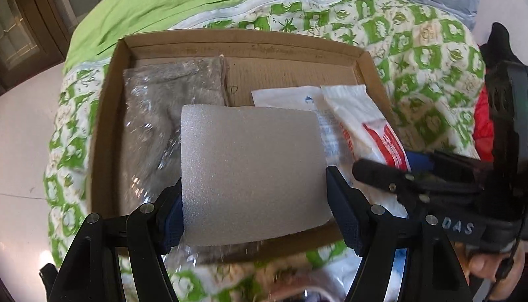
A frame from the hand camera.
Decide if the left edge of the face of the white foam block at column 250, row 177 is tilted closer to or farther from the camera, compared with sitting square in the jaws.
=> Closer to the camera
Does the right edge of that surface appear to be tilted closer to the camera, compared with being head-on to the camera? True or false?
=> False
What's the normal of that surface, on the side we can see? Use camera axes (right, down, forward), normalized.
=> x=0.28, y=-0.15, z=-0.95
